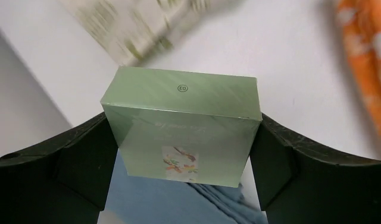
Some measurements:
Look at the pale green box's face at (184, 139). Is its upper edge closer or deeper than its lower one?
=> Closer.
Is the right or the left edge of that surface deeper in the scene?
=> Left.
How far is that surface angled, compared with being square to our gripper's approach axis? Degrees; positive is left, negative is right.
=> 6
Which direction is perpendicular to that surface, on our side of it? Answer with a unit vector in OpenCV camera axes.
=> [-0.10, 0.76, -0.64]
